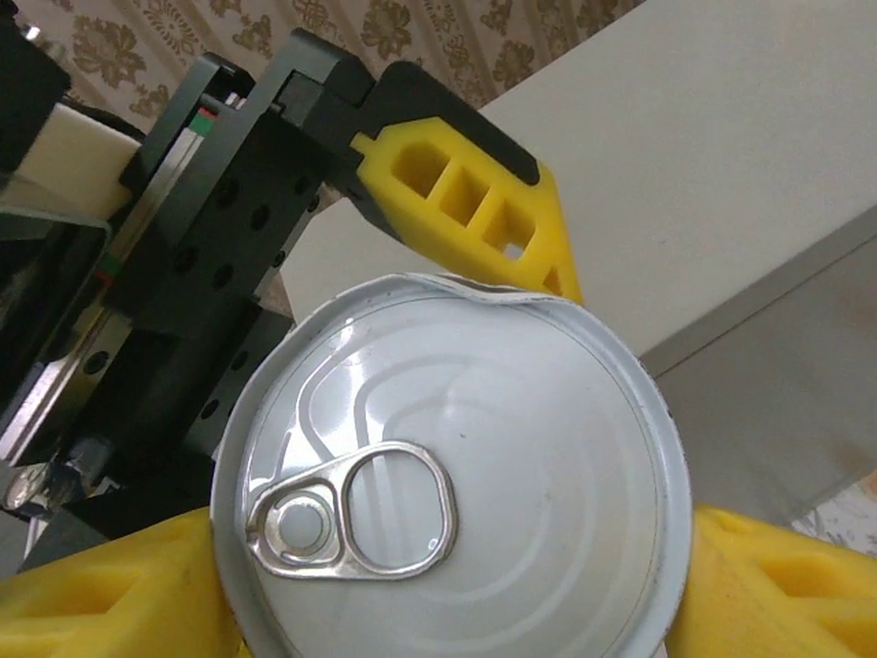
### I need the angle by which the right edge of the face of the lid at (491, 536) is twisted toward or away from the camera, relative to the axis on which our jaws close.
6 deg toward

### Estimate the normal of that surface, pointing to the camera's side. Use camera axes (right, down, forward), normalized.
x=-0.11, y=-0.23, z=-0.97

